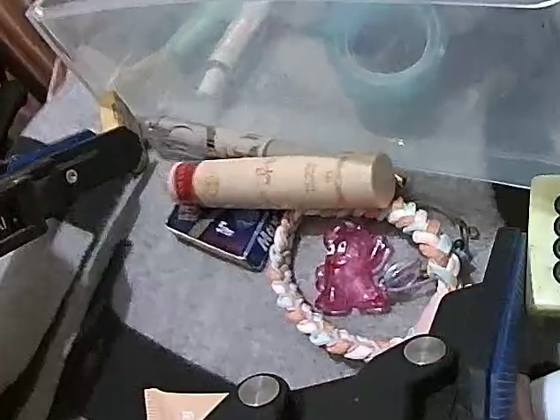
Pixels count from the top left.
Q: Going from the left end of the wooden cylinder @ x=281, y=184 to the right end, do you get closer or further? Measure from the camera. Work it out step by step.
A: Ends: right x=395, y=182; left x=168, y=184
Axis, left to right (right, down, forward): [0.80, 0.00, -0.60]
Result: Closer.
